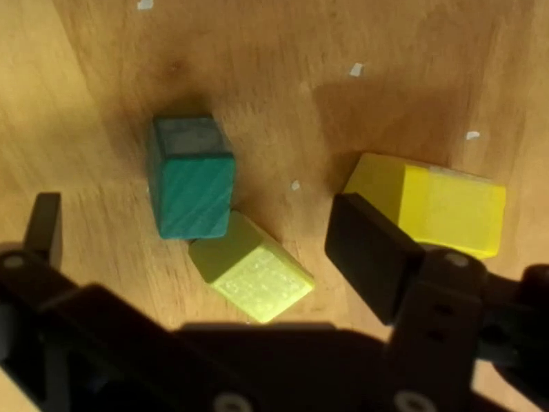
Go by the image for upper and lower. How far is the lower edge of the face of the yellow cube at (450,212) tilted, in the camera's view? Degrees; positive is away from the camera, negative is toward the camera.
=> -2
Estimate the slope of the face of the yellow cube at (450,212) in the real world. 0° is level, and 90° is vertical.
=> 36°.
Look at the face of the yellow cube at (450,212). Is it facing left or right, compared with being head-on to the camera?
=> Right.
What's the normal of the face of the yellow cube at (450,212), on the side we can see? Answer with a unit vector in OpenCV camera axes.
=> [0.46, -0.02, -0.89]
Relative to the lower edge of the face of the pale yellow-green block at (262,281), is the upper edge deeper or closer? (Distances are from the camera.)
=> Closer.
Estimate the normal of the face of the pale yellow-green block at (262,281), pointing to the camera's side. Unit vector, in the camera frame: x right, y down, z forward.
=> [0.26, 0.55, -0.79]
